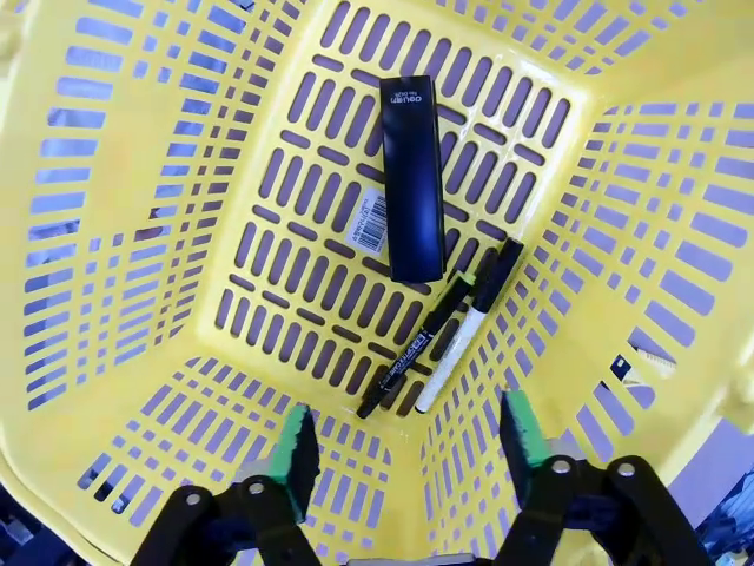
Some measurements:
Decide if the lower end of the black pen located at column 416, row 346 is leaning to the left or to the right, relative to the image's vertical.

To the left

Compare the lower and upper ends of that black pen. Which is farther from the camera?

The lower end

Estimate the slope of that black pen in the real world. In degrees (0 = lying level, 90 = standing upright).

2°

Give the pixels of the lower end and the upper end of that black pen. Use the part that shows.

column 359, row 416 and column 470, row 274

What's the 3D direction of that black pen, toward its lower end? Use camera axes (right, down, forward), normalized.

(-0.56, 0.79, 0.27)

